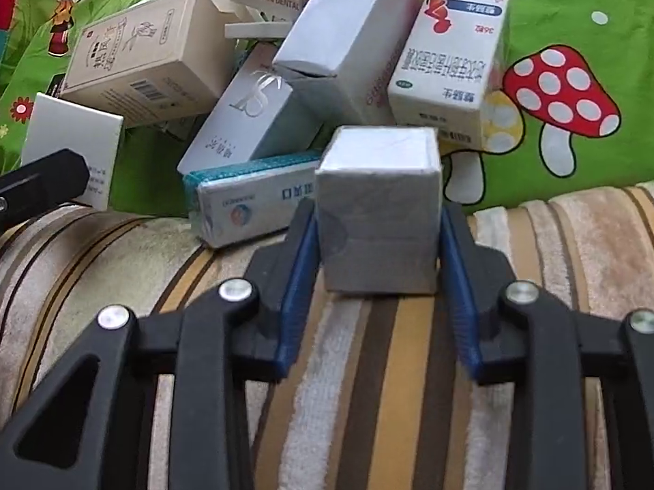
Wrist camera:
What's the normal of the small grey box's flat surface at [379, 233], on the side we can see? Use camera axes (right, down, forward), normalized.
x=-0.20, y=0.56, z=-0.80
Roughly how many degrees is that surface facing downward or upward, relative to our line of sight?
down by 33°
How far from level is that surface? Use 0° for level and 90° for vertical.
46°
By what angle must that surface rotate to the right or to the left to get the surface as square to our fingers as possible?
turn it right by 5°
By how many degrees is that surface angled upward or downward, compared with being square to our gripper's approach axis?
0°
